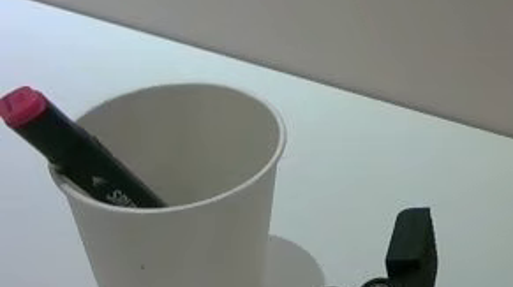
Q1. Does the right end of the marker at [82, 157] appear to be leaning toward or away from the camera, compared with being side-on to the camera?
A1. away from the camera

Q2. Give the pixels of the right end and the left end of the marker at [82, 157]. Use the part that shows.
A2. [152, 216] and [6, 93]

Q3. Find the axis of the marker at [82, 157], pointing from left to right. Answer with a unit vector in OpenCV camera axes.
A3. (0.48, 0.59, 0.65)

